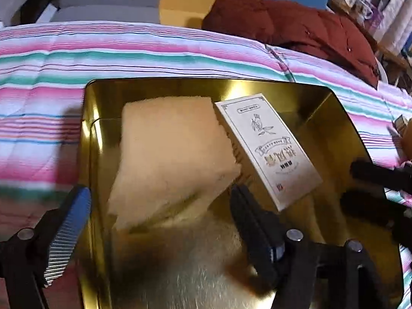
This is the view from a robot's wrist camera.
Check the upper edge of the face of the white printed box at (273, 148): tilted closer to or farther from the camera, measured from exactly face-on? farther
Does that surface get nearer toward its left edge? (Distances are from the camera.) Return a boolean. true
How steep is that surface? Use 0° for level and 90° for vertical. 3°
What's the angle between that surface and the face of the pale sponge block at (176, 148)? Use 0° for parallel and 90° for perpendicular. 6°
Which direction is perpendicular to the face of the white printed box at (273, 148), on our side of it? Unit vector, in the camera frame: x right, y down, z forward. (0.23, -0.49, -0.84)
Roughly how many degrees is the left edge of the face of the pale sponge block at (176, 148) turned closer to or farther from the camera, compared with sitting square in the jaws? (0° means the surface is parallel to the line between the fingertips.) 8° closer
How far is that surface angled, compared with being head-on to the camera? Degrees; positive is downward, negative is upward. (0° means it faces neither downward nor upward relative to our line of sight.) -29
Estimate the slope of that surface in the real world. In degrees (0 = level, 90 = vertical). 2°
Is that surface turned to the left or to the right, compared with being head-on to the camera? right
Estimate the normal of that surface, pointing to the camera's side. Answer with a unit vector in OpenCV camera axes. (0.32, -0.46, -0.83)
